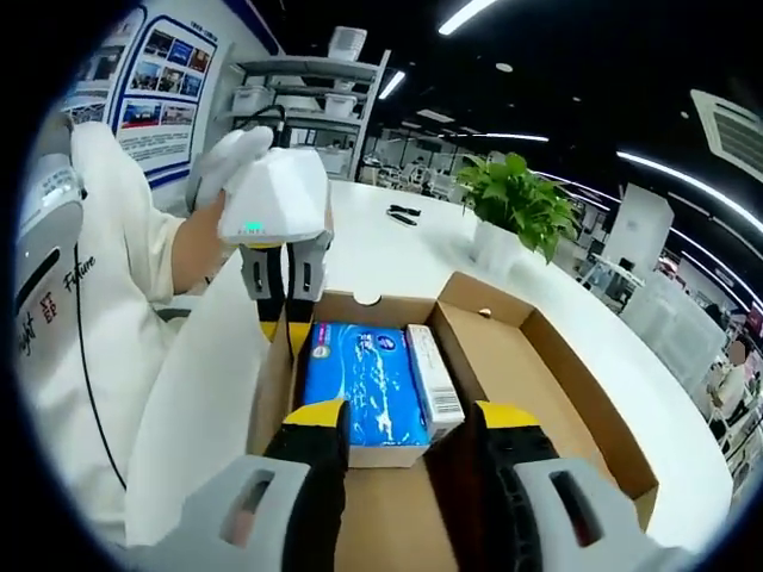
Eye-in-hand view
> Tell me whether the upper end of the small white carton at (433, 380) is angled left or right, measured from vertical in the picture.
left
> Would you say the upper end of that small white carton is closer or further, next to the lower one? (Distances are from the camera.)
further
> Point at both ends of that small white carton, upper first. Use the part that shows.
(413, 323) and (452, 437)
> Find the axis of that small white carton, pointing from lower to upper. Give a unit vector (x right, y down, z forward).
(-0.11, -0.52, 0.85)
